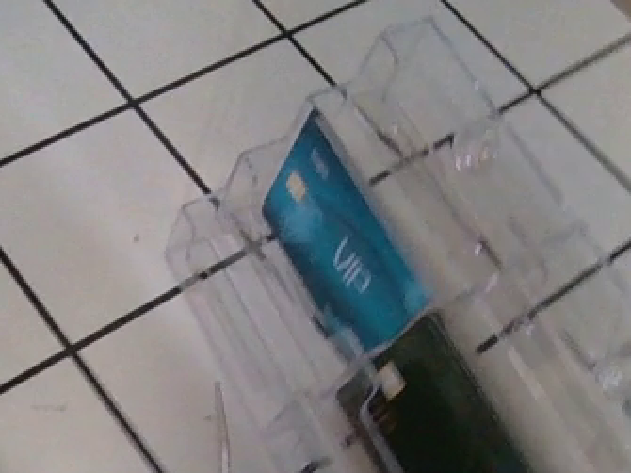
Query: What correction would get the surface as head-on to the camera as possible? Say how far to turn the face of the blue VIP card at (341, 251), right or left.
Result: Turn it right by 50 degrees
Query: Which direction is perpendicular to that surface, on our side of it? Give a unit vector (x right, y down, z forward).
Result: (-0.78, 0.12, -0.61)
